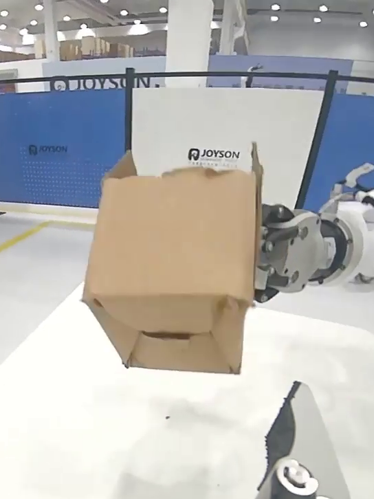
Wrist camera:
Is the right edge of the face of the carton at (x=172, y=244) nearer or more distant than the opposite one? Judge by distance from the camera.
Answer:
nearer
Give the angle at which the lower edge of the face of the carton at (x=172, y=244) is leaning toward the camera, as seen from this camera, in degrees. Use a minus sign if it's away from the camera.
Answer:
39
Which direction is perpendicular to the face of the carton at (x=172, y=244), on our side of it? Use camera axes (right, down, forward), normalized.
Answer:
(-0.07, -0.61, -0.79)
